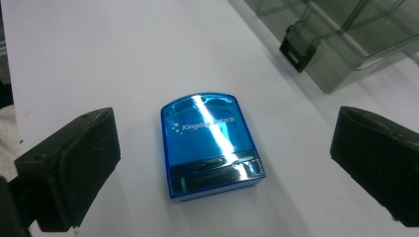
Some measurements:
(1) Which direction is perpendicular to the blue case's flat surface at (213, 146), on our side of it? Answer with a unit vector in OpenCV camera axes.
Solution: (0.01, -0.44, -0.90)
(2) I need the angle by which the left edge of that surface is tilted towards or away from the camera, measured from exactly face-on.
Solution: 2° towards
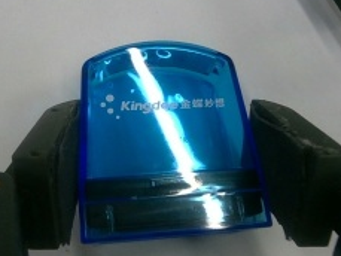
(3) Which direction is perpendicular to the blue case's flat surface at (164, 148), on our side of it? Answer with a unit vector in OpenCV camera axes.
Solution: (0.10, -0.33, -0.94)
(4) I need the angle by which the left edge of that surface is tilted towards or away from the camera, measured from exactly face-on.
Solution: 5° towards
